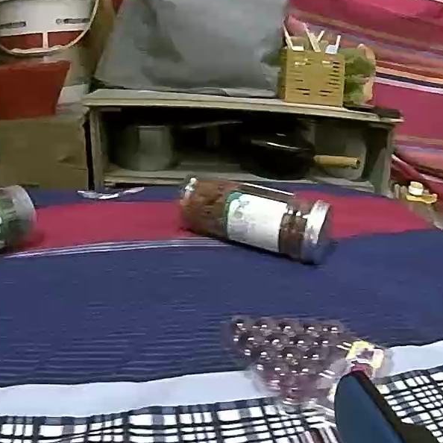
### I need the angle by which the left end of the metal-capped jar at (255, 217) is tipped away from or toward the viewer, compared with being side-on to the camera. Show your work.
Ends: left (180, 198); right (330, 238)
Axis, right to left (right, down, forward): x=-0.87, y=-0.24, z=0.43
Result: 22 degrees away from the viewer.

